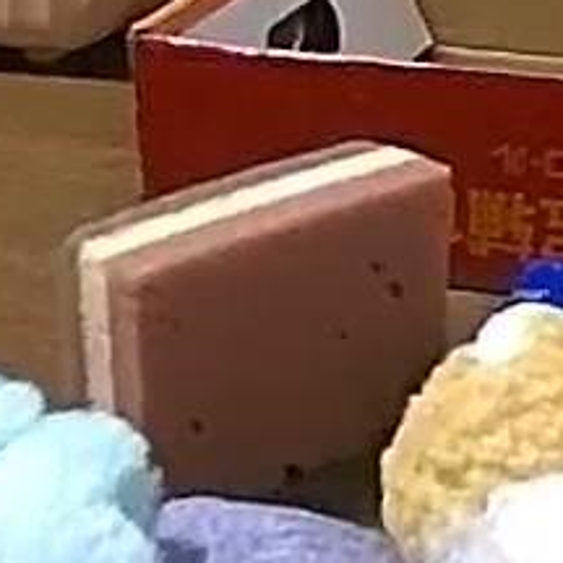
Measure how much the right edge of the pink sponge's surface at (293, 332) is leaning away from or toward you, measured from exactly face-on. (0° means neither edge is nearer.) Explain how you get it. Normal (right, down, forward): (0.63, 0.31, -0.71)
Result: 42 degrees away.
